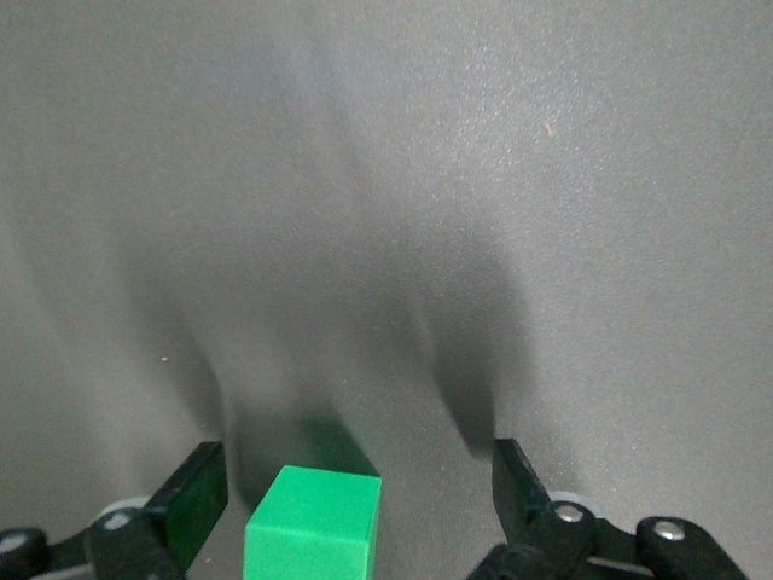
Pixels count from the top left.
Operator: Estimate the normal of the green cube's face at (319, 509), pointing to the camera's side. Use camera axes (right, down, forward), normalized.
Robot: (0.10, -0.98, -0.18)
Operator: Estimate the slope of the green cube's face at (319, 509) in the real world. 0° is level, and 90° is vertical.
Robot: 87°
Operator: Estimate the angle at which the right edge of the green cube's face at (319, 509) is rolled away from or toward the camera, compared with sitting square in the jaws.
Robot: 7° away from the camera
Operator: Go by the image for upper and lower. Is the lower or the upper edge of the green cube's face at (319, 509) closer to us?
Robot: The lower edge
